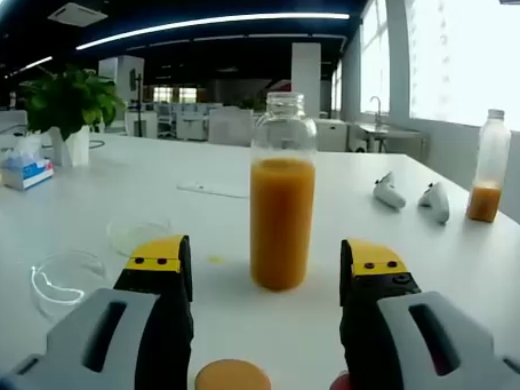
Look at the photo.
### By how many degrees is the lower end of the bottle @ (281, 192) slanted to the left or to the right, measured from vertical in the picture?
2 degrees to the left

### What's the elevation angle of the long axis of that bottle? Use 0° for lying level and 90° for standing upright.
85 degrees

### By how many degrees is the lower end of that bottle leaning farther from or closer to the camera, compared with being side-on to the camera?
20 degrees farther from the camera

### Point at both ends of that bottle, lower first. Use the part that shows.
(276, 290) and (285, 92)

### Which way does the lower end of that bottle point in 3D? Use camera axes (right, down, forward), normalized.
x=-0.02, y=0.95, z=0.30

